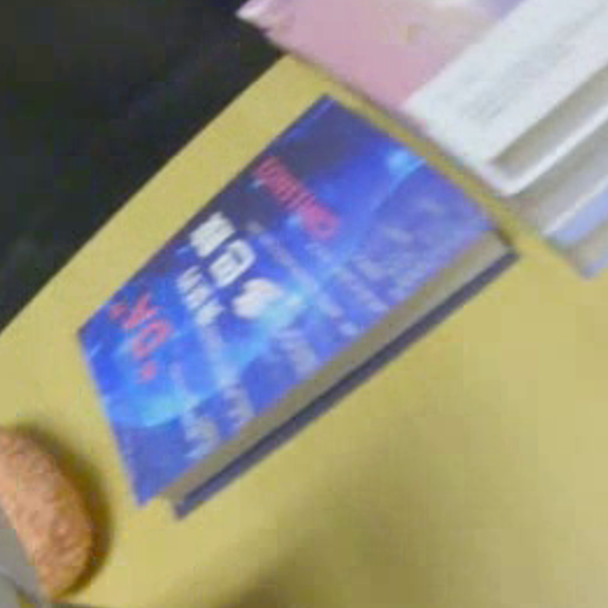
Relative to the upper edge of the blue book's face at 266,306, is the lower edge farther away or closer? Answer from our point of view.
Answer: closer
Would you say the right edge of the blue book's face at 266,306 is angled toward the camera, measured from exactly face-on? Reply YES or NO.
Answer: YES
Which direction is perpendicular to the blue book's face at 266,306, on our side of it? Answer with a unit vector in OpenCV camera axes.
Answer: x=-0.54, y=-0.44, z=-0.72
